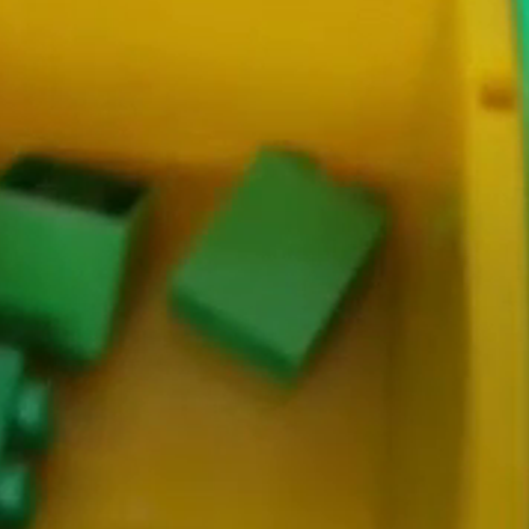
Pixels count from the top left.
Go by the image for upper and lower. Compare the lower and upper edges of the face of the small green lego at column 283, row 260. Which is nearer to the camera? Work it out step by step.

Normal (right, down, forward): [0.06, -0.43, -0.90]
Result: lower

